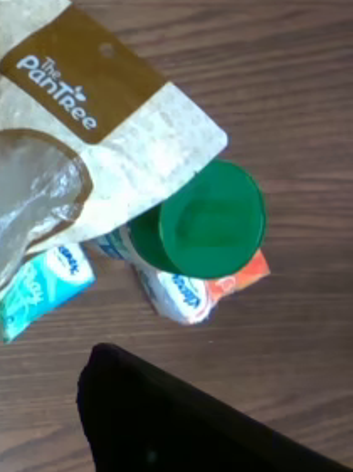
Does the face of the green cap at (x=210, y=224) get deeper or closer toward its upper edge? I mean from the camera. Closer.
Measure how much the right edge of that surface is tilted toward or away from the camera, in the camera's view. Away from the camera by 43 degrees.
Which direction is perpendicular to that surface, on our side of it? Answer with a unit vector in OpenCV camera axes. [0.64, 0.12, -0.76]
